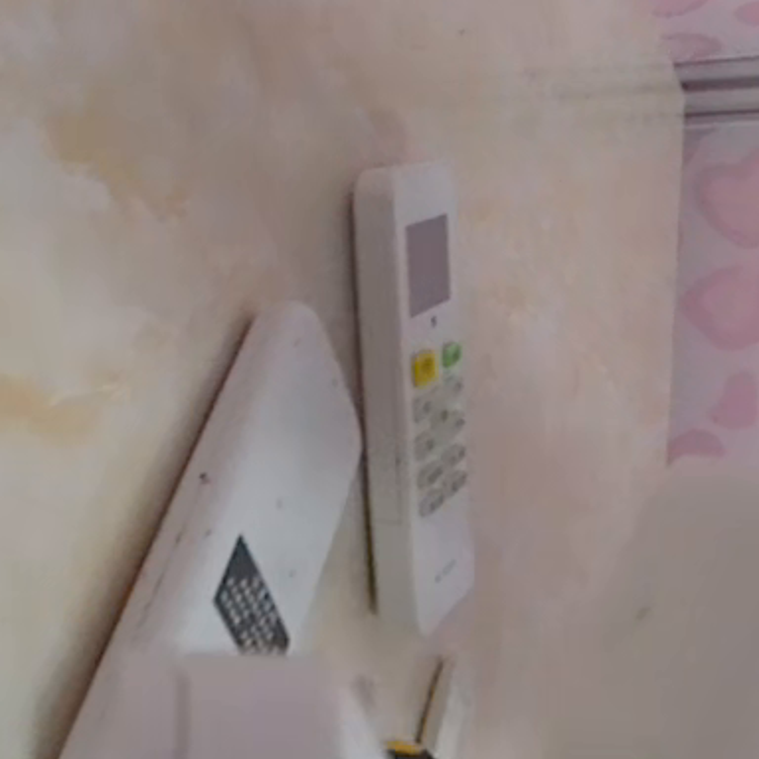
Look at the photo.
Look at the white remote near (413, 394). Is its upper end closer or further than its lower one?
closer
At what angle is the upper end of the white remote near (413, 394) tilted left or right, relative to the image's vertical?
3° left
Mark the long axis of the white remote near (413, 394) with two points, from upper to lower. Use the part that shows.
(401, 163) and (425, 631)
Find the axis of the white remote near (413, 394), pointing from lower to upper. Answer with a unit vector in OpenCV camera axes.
x=-0.05, y=-0.98, z=-0.19
